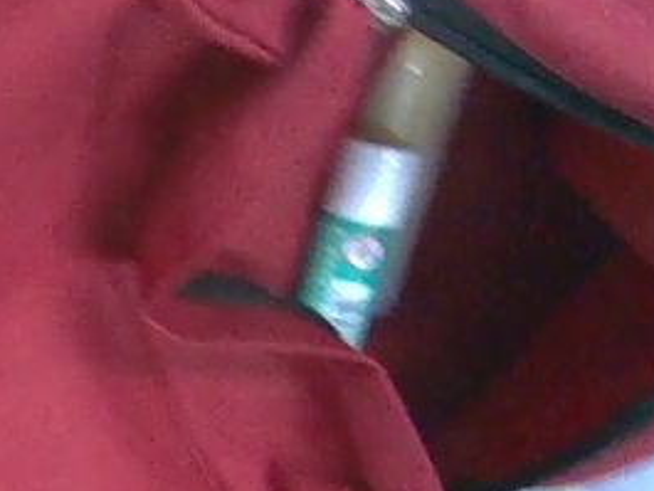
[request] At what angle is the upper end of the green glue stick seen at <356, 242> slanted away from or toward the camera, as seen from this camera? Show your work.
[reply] Ends: upper <388, 146>; lower <325, 337>
Axis, lower to upper (right, down, forward): [0.28, -0.95, -0.14]
Result: 8 degrees toward
